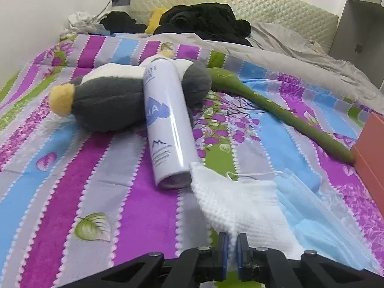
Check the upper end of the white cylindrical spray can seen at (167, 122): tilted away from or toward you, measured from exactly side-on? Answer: Away
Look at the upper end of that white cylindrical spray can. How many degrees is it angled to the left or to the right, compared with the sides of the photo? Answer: 9 degrees left
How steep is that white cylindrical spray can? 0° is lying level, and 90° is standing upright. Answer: 25 degrees
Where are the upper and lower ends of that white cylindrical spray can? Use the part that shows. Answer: (158, 57) and (179, 188)
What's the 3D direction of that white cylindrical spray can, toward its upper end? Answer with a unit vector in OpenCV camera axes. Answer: x=-0.20, y=-0.85, z=0.49
